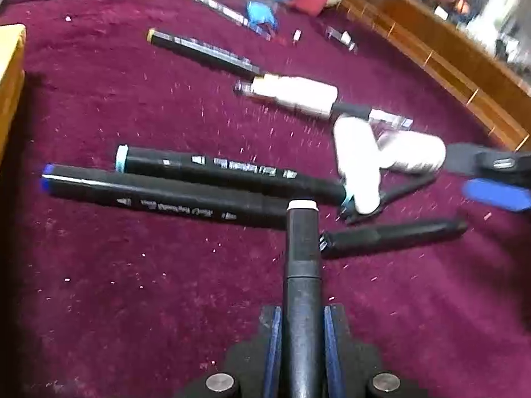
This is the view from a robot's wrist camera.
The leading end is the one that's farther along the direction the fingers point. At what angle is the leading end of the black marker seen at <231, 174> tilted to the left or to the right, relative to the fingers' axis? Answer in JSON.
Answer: {"direction": "right", "degrees": 67}
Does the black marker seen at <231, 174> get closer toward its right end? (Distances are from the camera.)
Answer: No
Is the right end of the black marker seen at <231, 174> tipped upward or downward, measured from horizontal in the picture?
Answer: Down
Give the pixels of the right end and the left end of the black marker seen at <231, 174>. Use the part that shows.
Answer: <346, 195> and <116, 156>
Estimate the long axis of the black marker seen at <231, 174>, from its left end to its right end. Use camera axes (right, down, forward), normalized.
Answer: (0.93, 0.15, 0.33)
